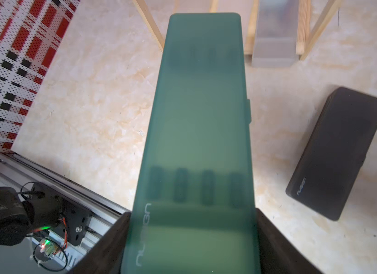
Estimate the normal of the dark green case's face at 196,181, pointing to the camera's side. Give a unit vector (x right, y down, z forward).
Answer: [-0.05, -0.40, -0.91]
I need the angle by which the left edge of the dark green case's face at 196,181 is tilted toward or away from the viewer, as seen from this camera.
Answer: 0°
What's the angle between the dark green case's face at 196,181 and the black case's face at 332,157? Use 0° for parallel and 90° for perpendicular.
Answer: 14°
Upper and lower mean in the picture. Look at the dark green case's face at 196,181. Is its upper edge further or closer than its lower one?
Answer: Further
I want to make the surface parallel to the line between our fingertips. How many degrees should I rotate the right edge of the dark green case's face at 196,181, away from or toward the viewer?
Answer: Turn it away from the viewer by 3°
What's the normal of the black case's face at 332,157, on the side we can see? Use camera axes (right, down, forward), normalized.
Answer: [-0.24, -0.26, -0.94]
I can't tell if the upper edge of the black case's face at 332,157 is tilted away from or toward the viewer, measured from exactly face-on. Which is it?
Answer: Away
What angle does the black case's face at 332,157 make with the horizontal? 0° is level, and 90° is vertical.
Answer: 1°
